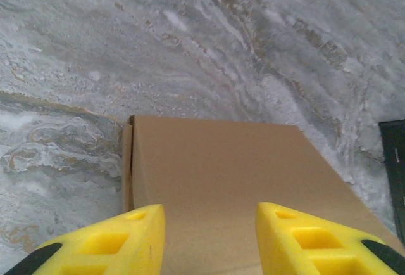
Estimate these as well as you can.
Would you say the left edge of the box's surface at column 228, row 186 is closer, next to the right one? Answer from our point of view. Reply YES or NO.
YES

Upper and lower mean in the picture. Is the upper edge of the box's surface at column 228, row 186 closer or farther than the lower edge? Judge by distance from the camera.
Farther.

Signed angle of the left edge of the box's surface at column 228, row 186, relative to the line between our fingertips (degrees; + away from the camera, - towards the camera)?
-18

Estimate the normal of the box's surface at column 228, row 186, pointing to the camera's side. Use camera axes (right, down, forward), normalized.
[0.30, -0.75, -0.59]

